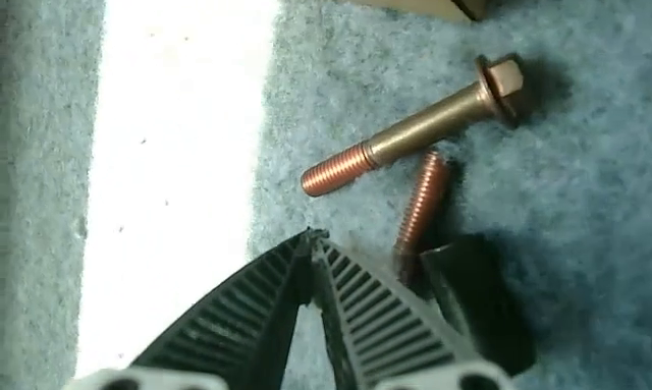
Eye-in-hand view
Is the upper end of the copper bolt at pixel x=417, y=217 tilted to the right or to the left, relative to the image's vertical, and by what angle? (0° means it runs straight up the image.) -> 20° right
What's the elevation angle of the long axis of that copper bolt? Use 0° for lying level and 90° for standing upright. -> 4°
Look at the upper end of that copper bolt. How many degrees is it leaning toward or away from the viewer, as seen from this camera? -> 8° toward
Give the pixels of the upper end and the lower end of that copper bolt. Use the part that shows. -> x=441, y=154 and x=394, y=280
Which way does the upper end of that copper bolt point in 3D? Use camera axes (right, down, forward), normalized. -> x=0.32, y=-0.93, z=-0.16
